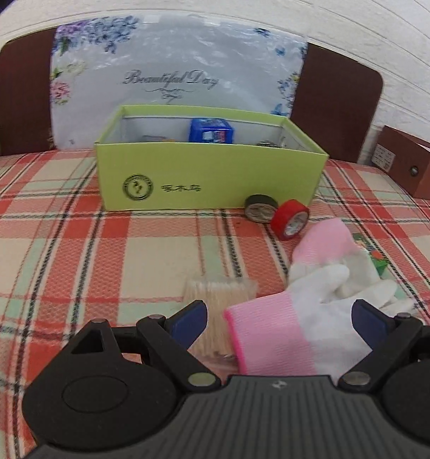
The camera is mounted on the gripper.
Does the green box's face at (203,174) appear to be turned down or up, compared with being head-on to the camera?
down
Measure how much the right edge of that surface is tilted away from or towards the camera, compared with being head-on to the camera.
7 degrees away from the camera
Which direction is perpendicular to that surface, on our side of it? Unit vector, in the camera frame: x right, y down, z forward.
(0.16, 0.65, -0.74)
